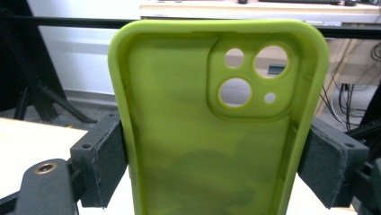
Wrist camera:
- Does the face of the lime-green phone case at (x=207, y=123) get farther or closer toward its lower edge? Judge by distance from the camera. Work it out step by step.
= Normal (right, down, forward): [-0.05, 0.37, -0.93]
Result: Farther
